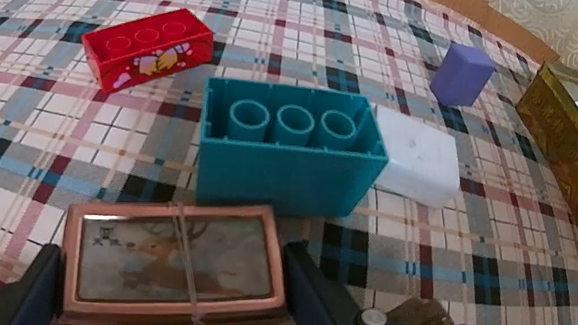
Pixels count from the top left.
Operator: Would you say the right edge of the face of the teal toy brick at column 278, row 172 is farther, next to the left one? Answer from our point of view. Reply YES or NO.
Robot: YES
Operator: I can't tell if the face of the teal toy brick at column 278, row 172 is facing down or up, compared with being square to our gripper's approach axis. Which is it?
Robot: down
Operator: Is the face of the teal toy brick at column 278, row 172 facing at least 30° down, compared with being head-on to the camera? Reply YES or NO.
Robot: YES
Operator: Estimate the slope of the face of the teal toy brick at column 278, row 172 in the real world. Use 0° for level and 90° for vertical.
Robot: 87°
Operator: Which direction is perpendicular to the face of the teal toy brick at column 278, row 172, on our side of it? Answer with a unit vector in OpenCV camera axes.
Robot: (0.11, 0.77, -0.63)
